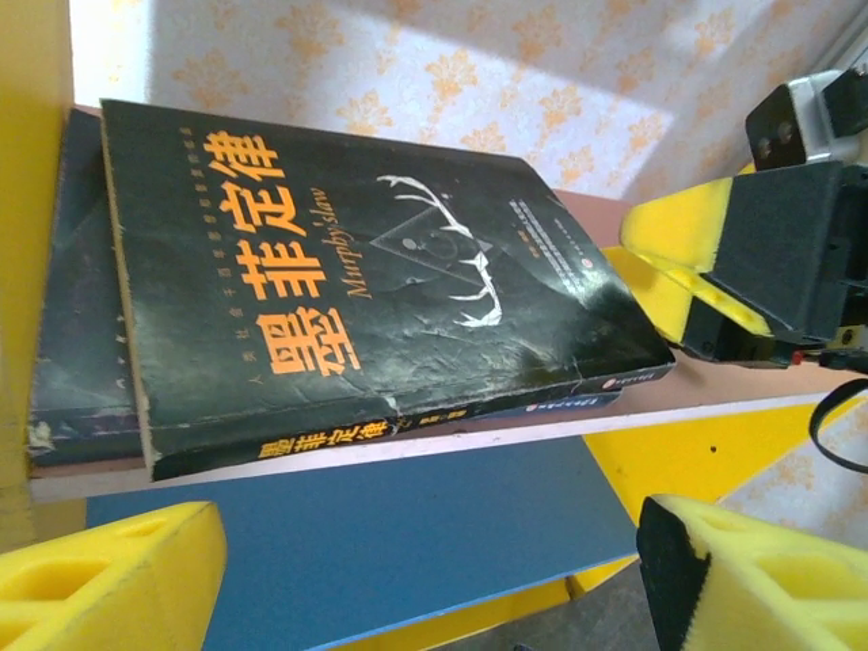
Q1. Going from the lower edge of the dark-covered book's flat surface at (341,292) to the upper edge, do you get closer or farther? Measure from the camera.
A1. farther

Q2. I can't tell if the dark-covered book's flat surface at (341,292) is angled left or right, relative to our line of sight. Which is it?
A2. right

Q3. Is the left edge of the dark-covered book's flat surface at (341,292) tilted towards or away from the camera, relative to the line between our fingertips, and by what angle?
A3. 24 degrees towards

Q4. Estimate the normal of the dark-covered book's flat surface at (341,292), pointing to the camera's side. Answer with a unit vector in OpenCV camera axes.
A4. x=0.39, y=-0.61, z=-0.69

